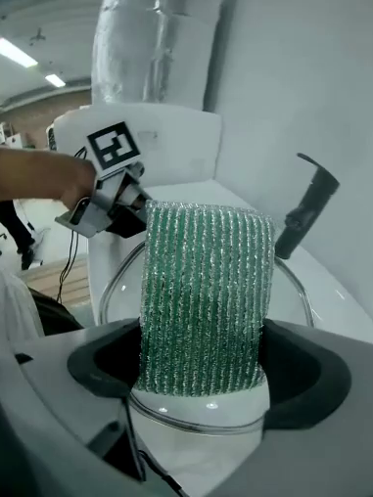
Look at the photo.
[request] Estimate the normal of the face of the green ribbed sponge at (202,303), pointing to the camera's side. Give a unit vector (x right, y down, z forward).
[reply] [-0.02, -0.11, -0.99]
